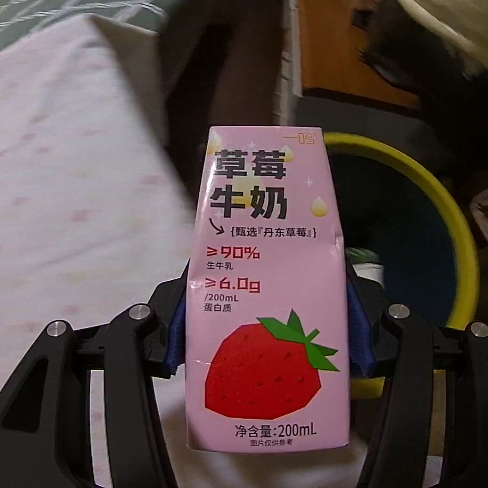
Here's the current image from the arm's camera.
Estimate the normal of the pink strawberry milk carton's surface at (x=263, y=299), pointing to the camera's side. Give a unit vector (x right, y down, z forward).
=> x=-0.04, y=-0.36, z=-0.93
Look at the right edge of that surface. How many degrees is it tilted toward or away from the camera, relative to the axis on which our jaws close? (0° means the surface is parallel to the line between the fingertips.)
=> 0°
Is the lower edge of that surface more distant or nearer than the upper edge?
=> Nearer
